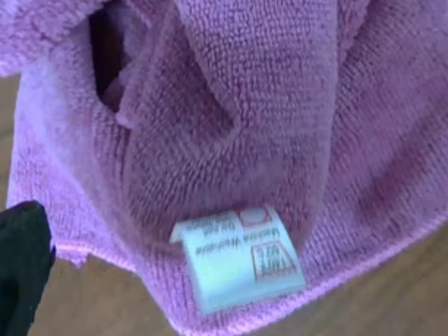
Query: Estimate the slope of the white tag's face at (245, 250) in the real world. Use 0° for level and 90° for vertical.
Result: 35°.
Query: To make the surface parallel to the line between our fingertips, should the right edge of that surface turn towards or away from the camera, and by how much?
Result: Turn it 5° towards the camera.
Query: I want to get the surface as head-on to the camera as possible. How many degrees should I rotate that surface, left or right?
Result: Turn it 3° left.
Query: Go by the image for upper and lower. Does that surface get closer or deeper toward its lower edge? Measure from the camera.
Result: Closer.
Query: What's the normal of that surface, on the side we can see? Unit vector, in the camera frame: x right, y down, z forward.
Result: x=0.02, y=-0.61, z=-0.79
